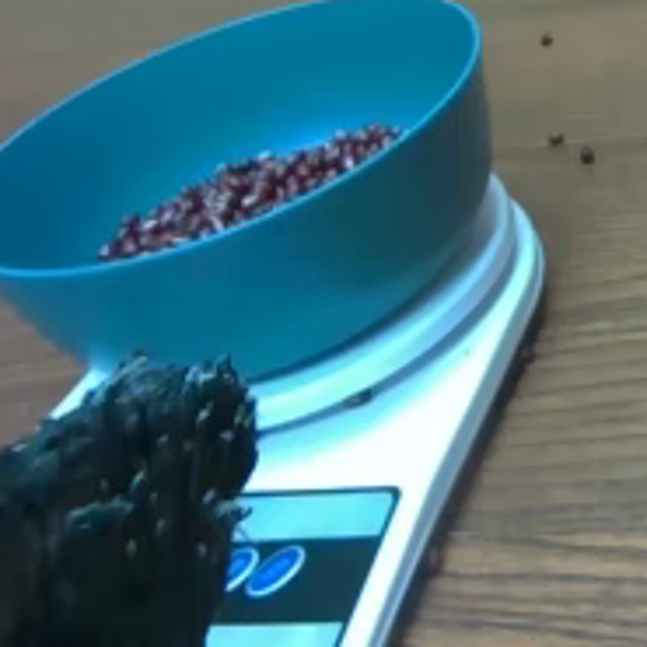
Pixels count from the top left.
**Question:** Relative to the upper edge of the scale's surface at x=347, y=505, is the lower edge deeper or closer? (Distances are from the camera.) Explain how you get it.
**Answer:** Normal (right, down, forward): x=-0.39, y=-0.70, z=-0.60
Result: closer

